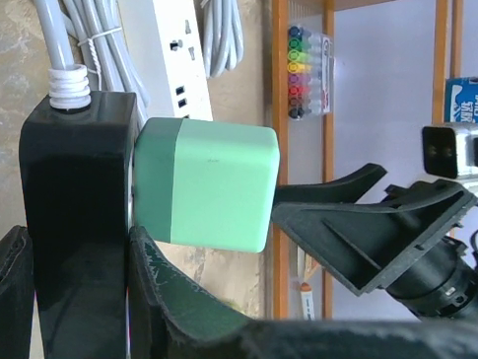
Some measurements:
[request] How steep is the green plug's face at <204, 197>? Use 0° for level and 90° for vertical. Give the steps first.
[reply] Normal (right, down, forward): (0.13, 0.44, -0.89)
Up: (0.89, 0.06, -0.45)
Result: 58 deg
